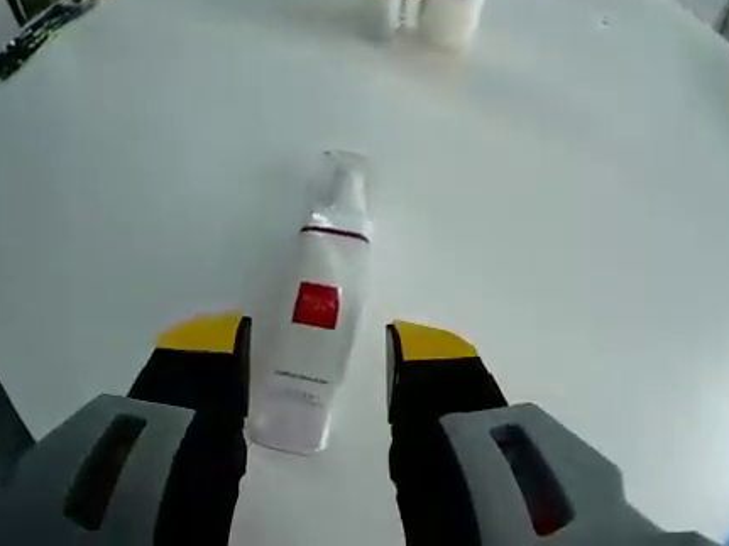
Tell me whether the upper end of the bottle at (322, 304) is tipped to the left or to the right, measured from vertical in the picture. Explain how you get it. Ends: upper (357, 154); lower (282, 451)
Result: to the right
